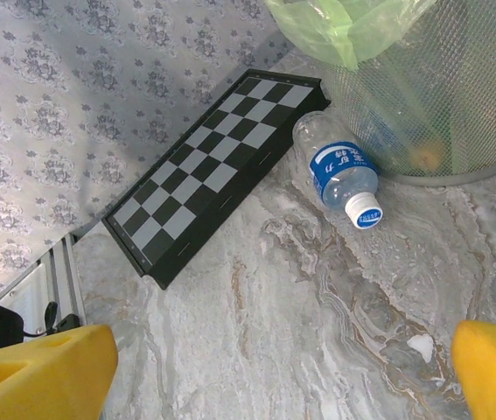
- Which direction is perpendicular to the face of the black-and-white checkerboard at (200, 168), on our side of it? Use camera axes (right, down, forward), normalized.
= (-0.50, -0.56, -0.66)
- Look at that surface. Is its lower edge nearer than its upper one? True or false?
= True
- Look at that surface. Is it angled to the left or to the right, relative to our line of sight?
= To the left
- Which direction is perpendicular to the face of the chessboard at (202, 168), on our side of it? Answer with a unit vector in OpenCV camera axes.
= (-0.50, -0.55, -0.66)
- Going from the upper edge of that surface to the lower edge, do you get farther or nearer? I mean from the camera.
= Nearer
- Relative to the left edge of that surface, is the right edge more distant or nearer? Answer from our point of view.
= Nearer
